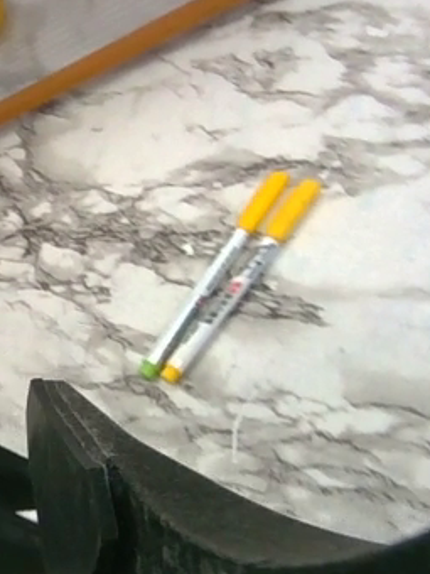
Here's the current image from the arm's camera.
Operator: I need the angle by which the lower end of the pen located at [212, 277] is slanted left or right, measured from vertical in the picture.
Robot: 34° left.
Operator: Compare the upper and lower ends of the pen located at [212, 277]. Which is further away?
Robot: Upper.
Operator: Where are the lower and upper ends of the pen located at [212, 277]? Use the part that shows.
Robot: [144, 376] and [283, 171]
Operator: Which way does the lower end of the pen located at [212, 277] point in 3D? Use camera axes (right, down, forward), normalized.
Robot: (-0.51, 0.80, -0.32)
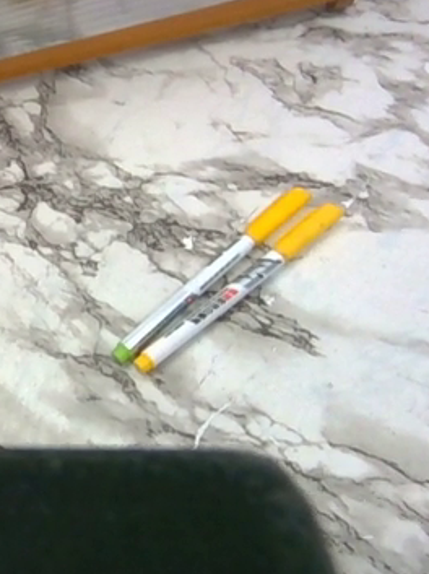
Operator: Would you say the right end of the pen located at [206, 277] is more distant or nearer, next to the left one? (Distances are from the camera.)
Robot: More distant.
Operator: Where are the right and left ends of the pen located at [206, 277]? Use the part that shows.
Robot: [306, 190] and [115, 357]
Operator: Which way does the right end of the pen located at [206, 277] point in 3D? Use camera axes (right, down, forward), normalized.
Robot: (0.67, -0.65, 0.35)
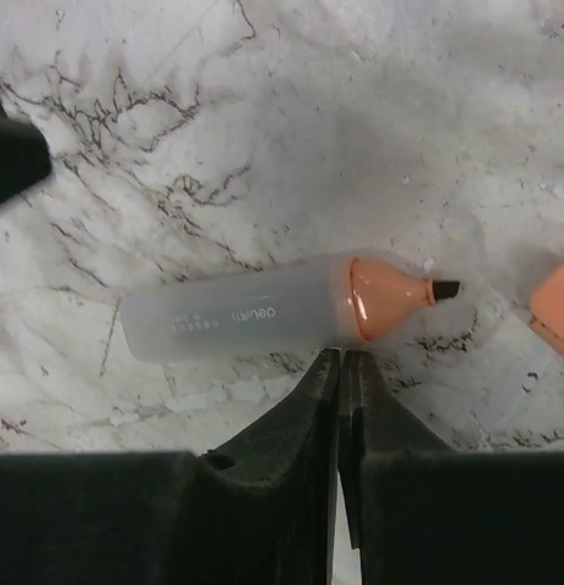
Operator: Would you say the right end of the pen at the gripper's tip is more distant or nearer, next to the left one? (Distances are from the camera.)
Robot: Nearer.
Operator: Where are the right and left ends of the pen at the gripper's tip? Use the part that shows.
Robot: [458, 284] and [121, 333]
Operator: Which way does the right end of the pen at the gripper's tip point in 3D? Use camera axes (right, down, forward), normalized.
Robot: (0.87, -0.14, -0.46)
